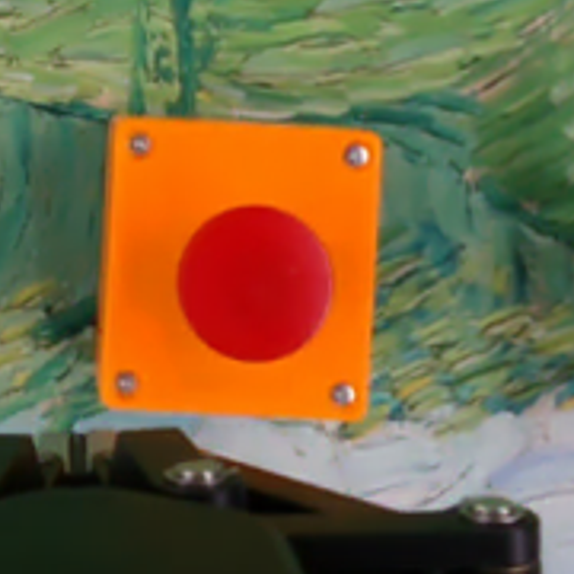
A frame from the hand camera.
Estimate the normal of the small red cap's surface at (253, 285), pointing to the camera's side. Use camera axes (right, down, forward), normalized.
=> (0.20, 0.13, -0.97)
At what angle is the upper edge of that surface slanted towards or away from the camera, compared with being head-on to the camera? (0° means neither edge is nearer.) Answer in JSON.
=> {"direction": "towards", "degrees": 8}
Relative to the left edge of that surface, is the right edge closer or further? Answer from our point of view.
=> further
